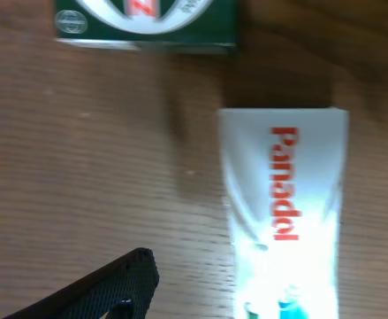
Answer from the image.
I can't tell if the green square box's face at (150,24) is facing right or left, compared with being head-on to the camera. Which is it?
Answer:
Left
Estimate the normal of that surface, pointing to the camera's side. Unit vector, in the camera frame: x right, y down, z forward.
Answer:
x=-0.21, y=0.27, z=-0.94
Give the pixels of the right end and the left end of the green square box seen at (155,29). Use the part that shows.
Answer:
(237,31) and (54,27)
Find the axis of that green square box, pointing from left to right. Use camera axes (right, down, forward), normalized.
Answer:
x=0.98, y=-0.02, z=-0.21
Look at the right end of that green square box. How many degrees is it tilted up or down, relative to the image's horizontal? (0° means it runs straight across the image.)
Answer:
Down by 1°
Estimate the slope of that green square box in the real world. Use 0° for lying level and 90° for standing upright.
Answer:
1°
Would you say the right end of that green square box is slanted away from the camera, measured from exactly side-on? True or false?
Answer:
False
